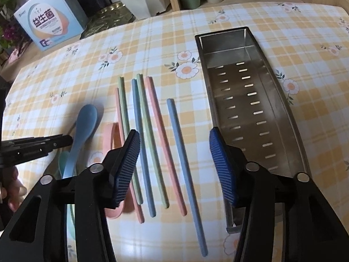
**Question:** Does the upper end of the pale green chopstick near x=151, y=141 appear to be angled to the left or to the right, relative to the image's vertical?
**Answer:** to the left

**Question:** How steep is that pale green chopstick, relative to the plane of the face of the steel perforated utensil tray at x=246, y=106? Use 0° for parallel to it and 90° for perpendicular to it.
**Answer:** 1 degree

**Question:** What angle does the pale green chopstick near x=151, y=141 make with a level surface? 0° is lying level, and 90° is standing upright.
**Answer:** 1 degree

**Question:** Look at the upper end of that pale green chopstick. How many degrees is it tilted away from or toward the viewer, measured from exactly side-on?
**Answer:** away from the viewer by 28 degrees

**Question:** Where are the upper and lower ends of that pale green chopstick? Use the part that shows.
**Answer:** x=138, y=74 and x=167, y=208

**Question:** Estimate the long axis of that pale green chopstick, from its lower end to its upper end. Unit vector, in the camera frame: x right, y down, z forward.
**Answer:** (-0.25, -0.87, 0.43)

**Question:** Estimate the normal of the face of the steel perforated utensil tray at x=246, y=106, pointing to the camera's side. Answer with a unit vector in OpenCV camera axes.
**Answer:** (-0.24, -0.39, -0.89)

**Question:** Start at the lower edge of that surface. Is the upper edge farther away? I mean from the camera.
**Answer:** yes

